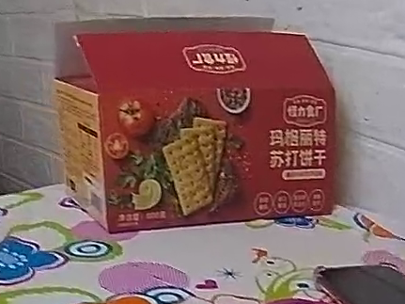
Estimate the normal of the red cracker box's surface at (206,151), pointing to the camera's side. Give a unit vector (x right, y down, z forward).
[0.44, 0.18, -0.88]
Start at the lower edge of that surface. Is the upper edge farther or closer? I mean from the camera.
Closer.
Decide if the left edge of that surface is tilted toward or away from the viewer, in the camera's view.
Toward.
